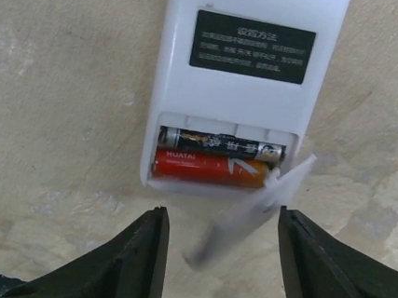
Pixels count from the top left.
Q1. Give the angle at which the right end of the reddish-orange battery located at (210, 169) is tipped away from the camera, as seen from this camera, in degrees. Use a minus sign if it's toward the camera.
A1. 11

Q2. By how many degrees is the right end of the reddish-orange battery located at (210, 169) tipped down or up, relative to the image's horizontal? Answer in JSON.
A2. {"direction": "down", "degrees": 9}

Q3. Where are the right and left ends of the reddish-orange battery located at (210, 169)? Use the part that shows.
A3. (268, 178) and (153, 160)

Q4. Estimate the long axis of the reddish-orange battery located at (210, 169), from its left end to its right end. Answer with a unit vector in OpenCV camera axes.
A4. x=0.98, y=0.16, z=0.14

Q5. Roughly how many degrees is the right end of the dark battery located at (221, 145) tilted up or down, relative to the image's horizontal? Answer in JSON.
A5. {"direction": "down", "degrees": 8}

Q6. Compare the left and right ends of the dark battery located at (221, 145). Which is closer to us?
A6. the left end

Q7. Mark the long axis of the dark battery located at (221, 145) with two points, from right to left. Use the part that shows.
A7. (284, 154) and (159, 136)

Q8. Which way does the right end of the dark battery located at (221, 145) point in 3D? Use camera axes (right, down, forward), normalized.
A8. x=0.98, y=0.14, z=0.11

